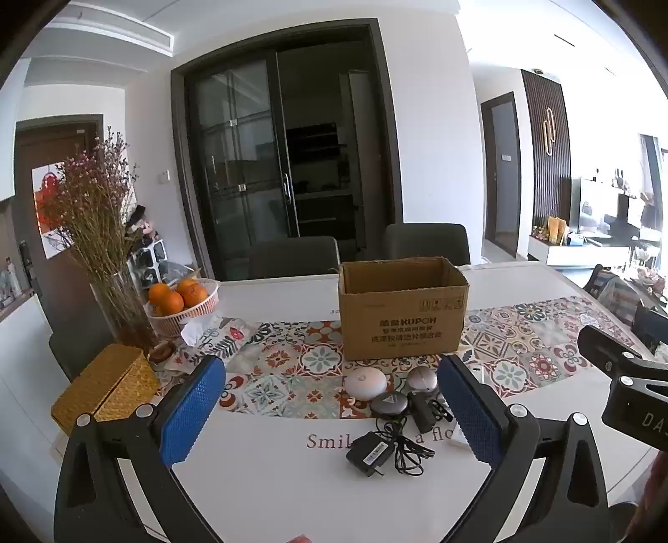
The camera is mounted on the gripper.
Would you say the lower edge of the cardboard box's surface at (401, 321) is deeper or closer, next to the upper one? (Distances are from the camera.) Deeper.
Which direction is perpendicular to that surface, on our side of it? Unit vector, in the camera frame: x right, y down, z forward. (-0.06, 0.41, -0.91)
